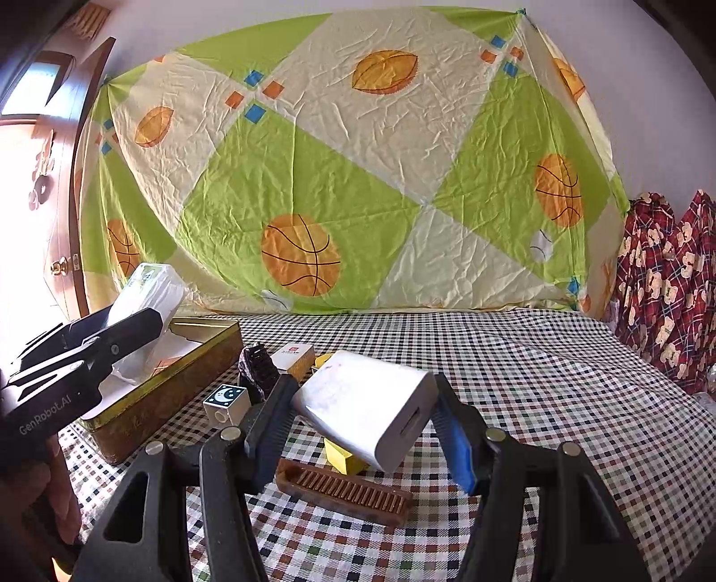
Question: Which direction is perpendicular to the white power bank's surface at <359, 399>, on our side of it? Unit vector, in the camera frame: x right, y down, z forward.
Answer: (-0.37, -0.83, -0.41)

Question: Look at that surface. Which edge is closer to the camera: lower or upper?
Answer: lower

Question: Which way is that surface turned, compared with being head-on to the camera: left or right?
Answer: left

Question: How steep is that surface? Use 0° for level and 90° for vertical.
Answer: 23 degrees

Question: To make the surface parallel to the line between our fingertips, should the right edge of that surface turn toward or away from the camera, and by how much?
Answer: turn it 22 degrees away from the camera

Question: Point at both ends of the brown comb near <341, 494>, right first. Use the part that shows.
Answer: <409, 511> and <275, 471>

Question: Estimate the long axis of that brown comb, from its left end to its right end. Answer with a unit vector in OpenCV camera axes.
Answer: (0.93, 0.03, -0.37)

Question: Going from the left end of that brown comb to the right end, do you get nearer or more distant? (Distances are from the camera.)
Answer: nearer

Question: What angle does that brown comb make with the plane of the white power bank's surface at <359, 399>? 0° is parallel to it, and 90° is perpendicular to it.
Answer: 12 degrees

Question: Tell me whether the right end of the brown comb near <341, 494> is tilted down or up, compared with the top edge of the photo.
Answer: down

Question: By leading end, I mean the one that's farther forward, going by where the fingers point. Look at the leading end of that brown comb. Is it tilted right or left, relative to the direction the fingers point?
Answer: left

